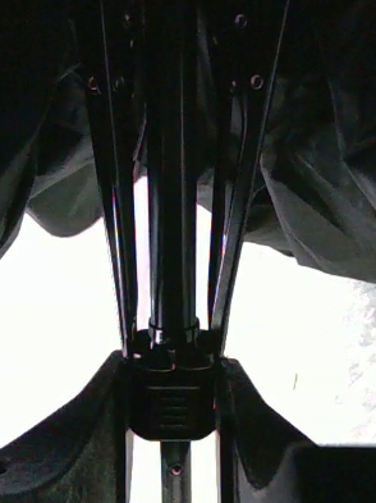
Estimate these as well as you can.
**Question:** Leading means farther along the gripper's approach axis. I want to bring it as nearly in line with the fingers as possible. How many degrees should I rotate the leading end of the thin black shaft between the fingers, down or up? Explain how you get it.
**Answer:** Ends: upper (x=168, y=0); lower (x=175, y=343)
Axis, lower to upper (right, down, forward): (-0.01, -0.99, -0.11)
Fingers: (0.02, -0.70, 0.71)
Result: turn it down by 52 deg

